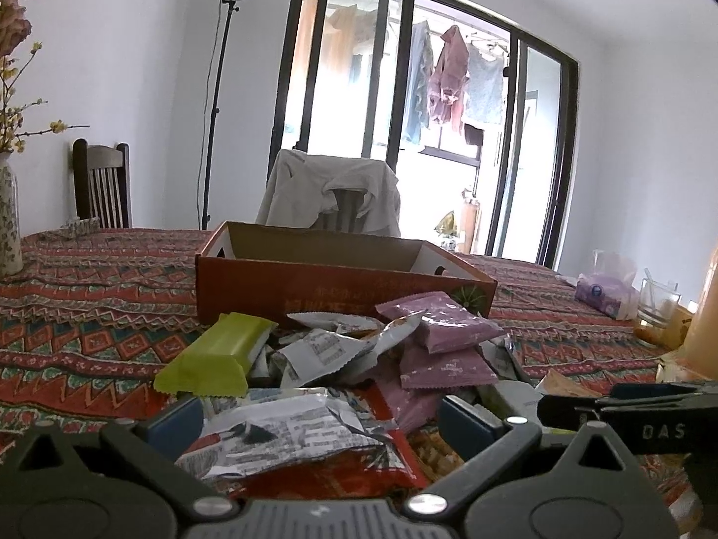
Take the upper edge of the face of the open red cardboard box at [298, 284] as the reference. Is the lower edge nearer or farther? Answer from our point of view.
Farther
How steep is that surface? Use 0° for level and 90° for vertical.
88°
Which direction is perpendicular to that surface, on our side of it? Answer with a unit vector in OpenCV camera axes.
x=0.22, y=0.32, z=-0.92
